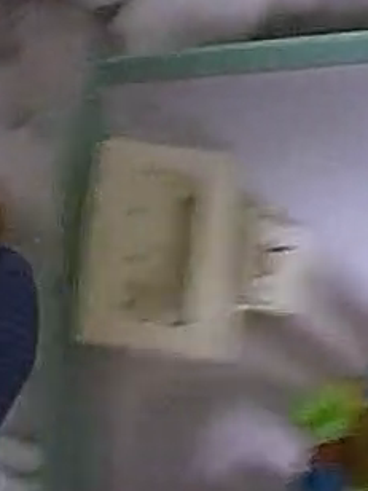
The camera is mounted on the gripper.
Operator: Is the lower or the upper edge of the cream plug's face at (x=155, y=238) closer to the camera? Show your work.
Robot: Normal (right, down, forward): (-0.03, -0.15, -0.99)
Result: the lower edge
